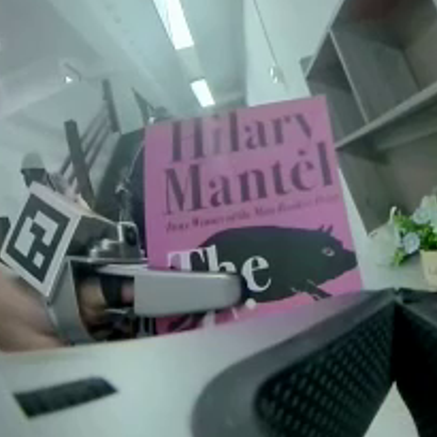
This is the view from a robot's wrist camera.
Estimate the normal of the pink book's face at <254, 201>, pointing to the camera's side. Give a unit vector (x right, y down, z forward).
x=-0.35, y=-0.12, z=-0.93
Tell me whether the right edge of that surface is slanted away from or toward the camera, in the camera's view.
Toward the camera.
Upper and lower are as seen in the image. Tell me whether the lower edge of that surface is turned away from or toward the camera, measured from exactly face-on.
Toward the camera.
